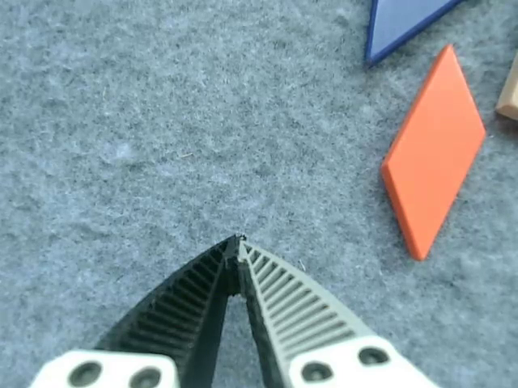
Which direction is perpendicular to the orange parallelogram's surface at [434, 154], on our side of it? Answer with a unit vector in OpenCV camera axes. (-0.06, -0.06, -1.00)
